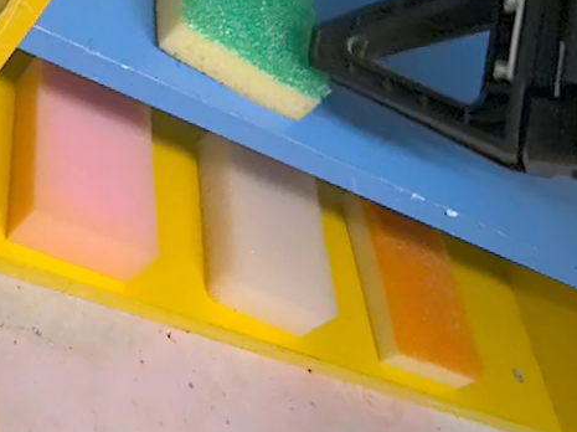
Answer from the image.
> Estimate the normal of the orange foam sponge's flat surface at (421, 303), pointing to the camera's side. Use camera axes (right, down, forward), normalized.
x=0.63, y=-0.45, z=-0.63
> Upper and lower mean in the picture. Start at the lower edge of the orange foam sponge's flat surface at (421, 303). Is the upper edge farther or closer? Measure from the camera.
Farther
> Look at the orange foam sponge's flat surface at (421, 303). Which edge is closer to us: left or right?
Left
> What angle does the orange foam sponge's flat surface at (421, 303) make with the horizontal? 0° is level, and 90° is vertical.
6 degrees
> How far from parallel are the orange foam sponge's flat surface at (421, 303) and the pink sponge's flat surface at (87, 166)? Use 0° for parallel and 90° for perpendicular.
4 degrees
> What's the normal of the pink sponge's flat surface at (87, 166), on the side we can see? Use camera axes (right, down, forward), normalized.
x=0.65, y=-0.49, z=-0.58
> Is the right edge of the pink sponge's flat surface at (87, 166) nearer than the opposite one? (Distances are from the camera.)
No
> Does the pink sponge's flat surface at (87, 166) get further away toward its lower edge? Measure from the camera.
No
